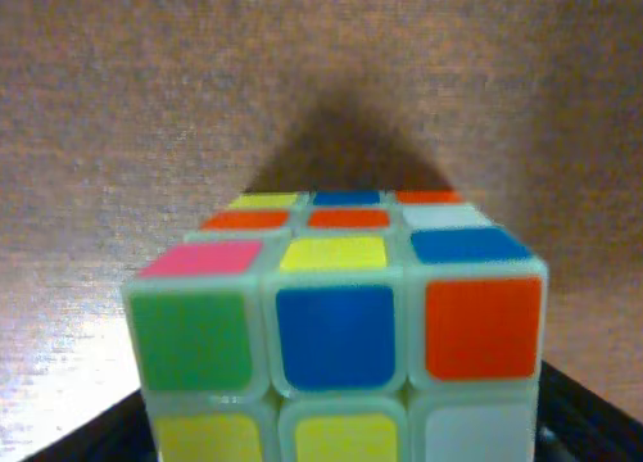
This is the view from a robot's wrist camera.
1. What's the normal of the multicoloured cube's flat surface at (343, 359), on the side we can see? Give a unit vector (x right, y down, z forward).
x=-0.08, y=0.27, z=-0.96
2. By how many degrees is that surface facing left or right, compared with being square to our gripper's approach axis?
1 degree right
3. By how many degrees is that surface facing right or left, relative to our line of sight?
2 degrees left
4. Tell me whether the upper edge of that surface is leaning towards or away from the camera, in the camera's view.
Towards
